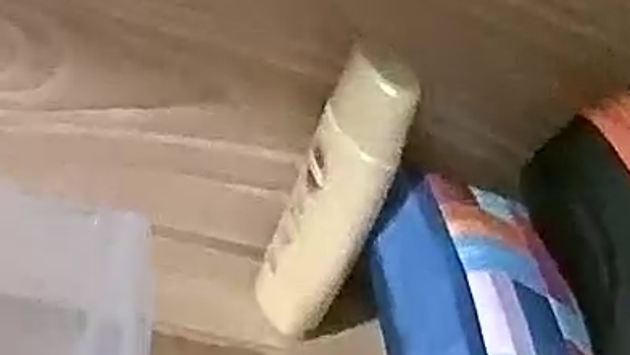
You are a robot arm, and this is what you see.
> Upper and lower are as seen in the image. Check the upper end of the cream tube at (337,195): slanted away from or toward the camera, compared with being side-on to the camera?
toward the camera
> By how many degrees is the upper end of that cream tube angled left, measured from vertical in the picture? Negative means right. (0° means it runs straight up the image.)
-24
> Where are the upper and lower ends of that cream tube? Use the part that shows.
(392,58) and (273,328)
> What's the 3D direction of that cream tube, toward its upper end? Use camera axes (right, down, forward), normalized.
(0.37, -0.80, -0.47)
